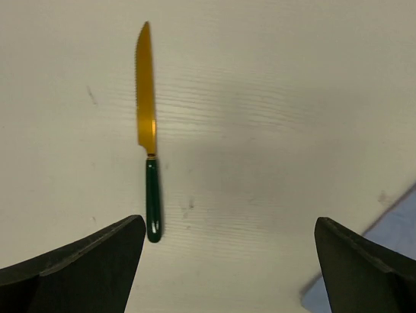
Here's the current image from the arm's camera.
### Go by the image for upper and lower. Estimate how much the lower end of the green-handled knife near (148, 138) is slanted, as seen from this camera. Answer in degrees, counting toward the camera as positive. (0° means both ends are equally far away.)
-1

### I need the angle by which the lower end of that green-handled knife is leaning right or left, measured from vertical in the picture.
4 degrees right

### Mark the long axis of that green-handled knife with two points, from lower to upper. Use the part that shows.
(155, 242) and (140, 21)

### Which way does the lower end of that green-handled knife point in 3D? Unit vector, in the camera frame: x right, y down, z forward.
(0.03, 1.00, 0.08)

